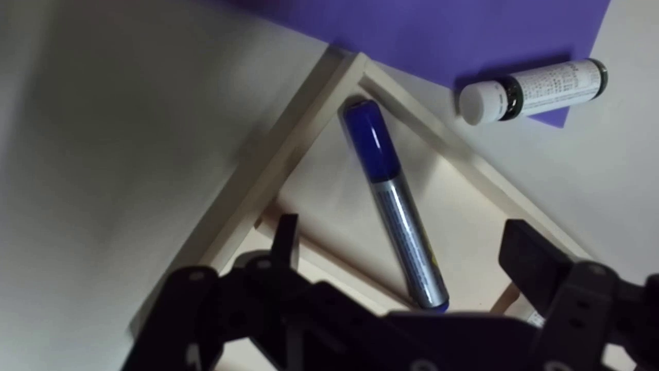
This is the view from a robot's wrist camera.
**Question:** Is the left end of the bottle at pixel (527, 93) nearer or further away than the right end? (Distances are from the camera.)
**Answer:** Nearer.

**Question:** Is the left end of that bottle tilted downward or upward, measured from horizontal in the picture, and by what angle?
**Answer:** Down by 13 degrees.

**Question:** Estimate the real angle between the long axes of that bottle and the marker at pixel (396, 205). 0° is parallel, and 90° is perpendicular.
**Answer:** 78 degrees.

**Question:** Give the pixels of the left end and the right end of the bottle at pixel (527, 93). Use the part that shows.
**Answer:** (459, 109) and (607, 75)

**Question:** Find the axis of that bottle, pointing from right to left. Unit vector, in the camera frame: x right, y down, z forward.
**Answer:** [-0.96, 0.24, -0.15]

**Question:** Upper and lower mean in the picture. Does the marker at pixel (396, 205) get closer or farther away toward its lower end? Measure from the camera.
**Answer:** Farther away.

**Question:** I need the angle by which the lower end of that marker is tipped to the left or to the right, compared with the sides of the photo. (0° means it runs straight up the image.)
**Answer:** Right by 21 degrees.

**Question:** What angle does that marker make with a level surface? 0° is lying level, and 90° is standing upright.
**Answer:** 0 degrees.

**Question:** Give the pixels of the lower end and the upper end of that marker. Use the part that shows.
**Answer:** (437, 314) and (357, 102)

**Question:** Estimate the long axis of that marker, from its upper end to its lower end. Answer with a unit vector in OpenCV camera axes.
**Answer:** [0.38, 0.87, 0.31]

